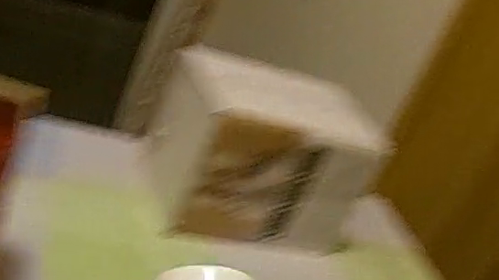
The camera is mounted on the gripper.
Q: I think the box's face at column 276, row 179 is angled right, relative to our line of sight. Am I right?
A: Yes.
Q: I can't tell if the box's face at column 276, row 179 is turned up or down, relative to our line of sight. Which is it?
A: Down.
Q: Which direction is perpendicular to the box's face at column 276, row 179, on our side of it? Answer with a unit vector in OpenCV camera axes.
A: [0.33, 0.51, -0.80]
